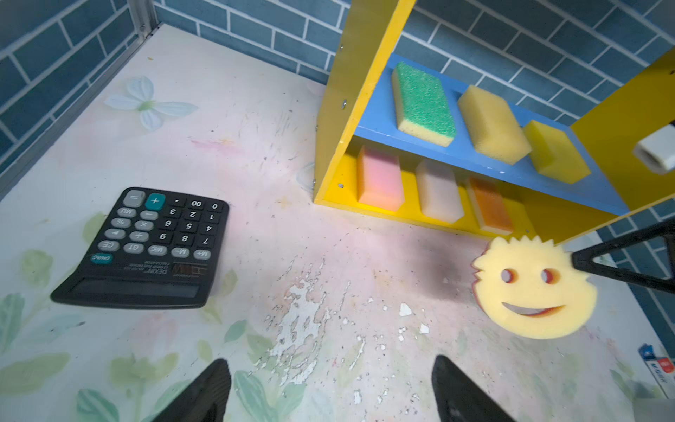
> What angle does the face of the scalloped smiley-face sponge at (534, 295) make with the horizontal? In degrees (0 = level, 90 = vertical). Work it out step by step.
Normal (right, down, forward): (-0.27, -0.13, -0.96)
Up: (0.34, -0.54, -0.77)
Result: 44°
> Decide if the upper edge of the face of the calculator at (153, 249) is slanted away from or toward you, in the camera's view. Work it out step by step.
Normal (right, down, forward): (0.34, -0.65, -0.68)
Result: away from me
